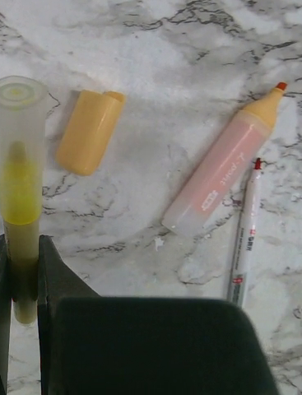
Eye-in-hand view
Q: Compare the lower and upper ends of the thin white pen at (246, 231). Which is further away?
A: Lower
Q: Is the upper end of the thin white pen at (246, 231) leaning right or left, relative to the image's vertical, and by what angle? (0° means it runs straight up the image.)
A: 9 deg right
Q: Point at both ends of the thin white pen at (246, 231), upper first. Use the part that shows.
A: (257, 158) and (234, 305)
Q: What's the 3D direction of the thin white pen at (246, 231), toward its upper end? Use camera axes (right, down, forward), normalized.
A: (0.07, -0.97, -0.24)
